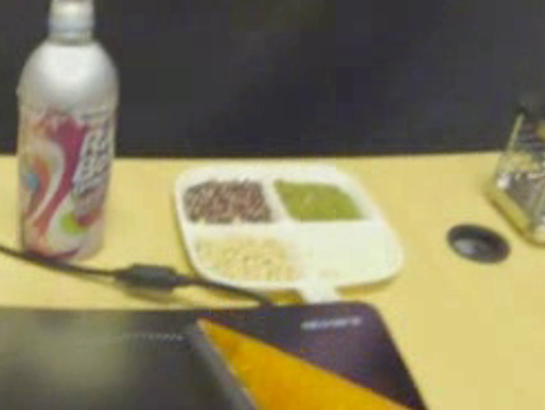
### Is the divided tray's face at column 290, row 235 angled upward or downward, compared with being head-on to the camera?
upward

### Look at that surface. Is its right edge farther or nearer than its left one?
farther

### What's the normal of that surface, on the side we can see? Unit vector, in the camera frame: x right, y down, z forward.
x=0.13, y=-0.82, z=-0.55

